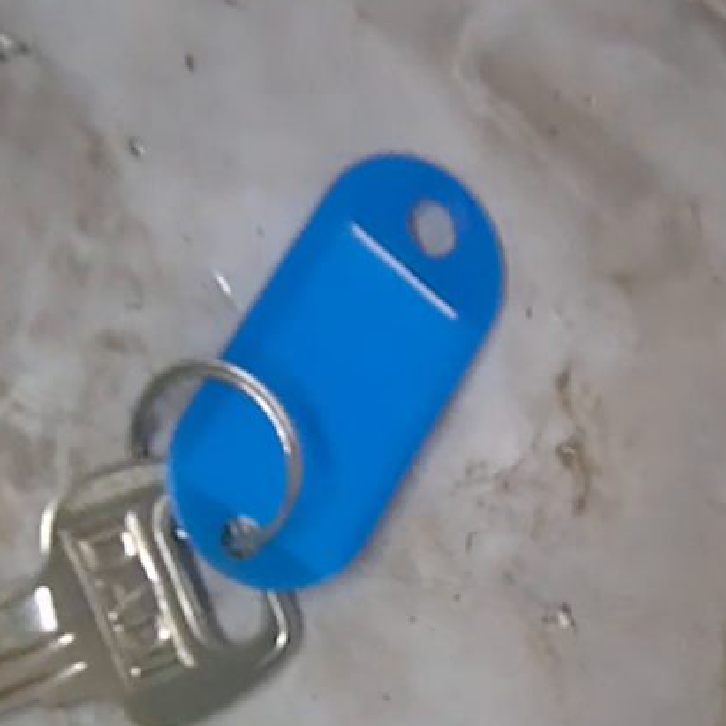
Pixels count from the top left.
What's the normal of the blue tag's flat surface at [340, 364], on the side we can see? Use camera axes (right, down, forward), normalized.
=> [0.26, -0.25, -0.93]
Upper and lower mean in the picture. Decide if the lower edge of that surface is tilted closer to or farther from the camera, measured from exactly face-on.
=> Closer to the camera
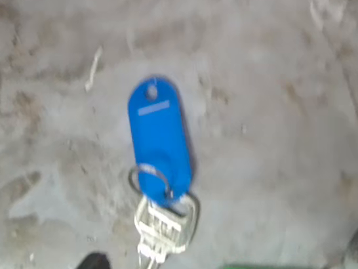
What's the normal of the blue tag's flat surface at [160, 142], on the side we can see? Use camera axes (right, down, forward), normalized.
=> [-0.31, -0.07, -0.95]
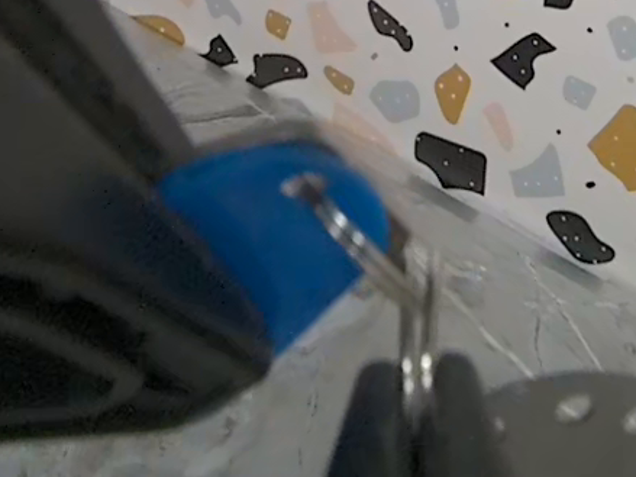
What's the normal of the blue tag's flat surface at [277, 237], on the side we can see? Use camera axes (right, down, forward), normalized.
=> [0.24, 0.71, -0.67]
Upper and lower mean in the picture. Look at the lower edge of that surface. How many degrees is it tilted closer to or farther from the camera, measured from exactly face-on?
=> Farther from the camera by 46 deg
